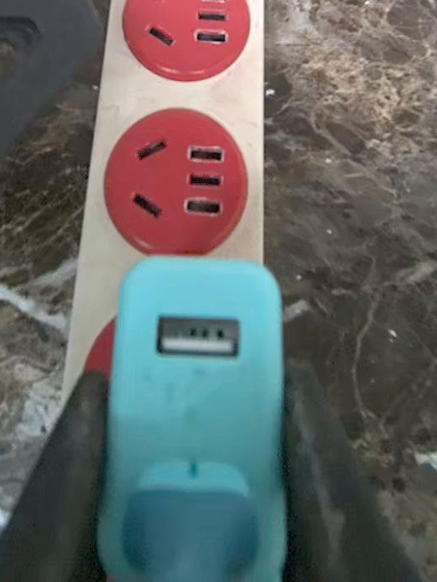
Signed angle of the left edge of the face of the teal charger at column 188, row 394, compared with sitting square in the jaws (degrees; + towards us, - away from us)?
0
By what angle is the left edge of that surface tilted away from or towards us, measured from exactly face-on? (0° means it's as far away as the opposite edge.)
0 degrees
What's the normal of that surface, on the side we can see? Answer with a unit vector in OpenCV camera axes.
(0.04, -0.17, -0.98)
